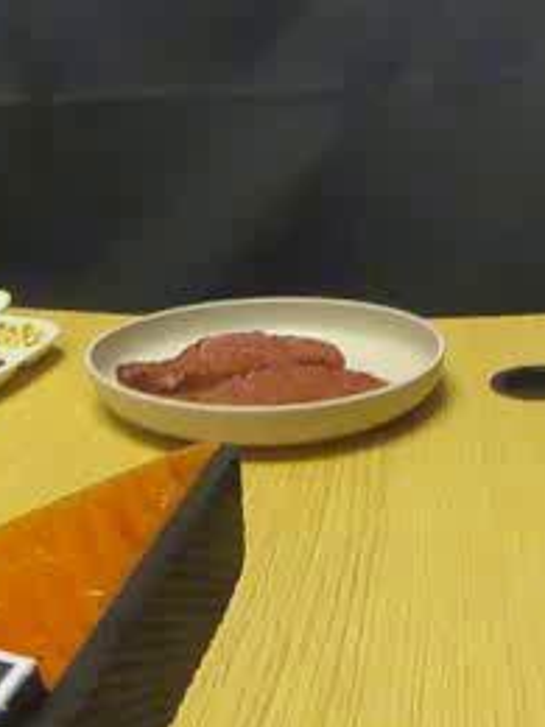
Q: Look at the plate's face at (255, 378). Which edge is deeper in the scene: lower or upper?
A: Upper.
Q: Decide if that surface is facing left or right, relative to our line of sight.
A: Left.
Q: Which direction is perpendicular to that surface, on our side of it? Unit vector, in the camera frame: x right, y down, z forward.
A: x=-0.10, y=-0.92, z=-0.38
